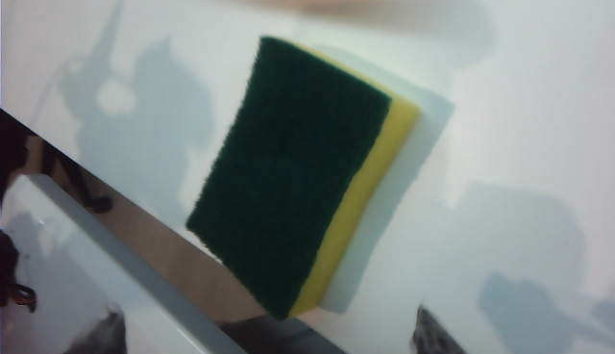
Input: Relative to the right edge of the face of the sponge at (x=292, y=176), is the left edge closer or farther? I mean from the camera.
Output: Farther
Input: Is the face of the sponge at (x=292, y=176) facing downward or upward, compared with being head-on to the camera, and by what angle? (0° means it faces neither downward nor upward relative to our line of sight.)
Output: Down by 2°
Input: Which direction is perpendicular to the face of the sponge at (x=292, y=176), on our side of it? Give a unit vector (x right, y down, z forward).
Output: [-0.63, 0.02, -0.77]
